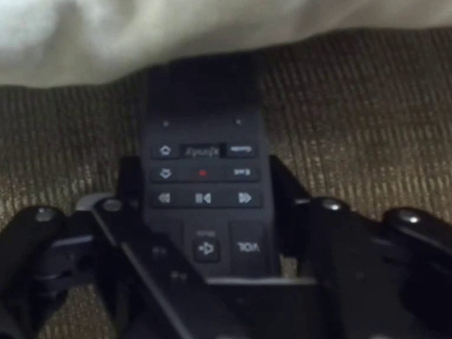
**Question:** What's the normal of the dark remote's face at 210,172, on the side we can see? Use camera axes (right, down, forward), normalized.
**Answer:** [0.10, -0.36, -0.93]

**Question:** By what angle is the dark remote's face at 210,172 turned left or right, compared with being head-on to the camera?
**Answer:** Right by 5 degrees

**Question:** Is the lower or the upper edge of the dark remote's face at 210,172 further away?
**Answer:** The upper edge

